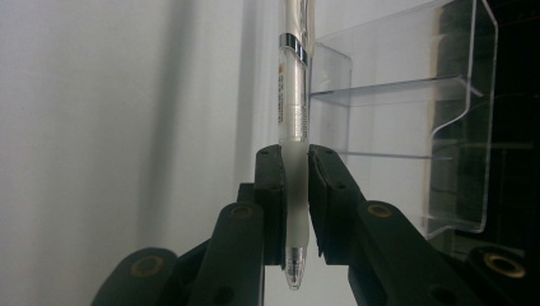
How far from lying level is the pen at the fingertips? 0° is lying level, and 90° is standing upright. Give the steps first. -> Ends: lower (297, 290); upper (293, 0)
Axis, upper to lower (right, down, forward): x=0.02, y=1.00, z=0.09
Up: x=0.67, y=0.02, z=-0.74
Result: 2°
